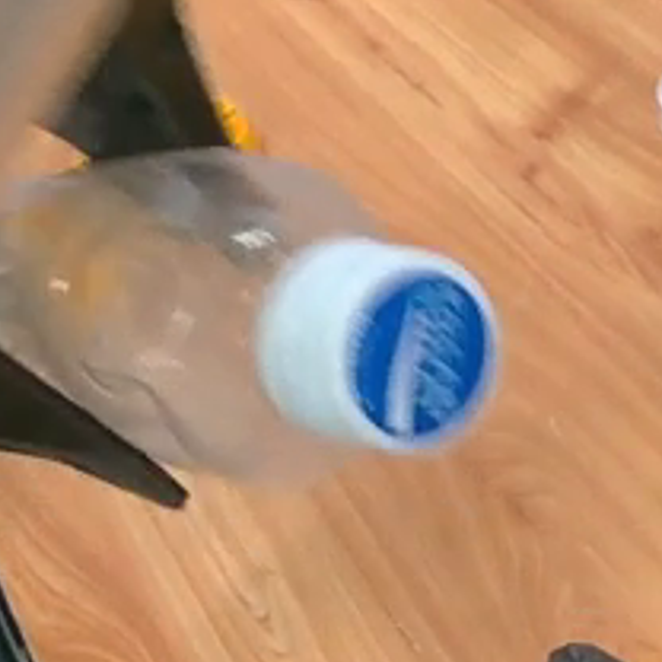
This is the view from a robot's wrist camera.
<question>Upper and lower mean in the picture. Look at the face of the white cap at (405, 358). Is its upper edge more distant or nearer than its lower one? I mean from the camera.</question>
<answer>nearer</answer>
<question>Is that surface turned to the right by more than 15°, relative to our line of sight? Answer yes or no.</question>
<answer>yes</answer>
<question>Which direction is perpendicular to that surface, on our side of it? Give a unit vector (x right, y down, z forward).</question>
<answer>[0.49, 0.11, -0.86]</answer>
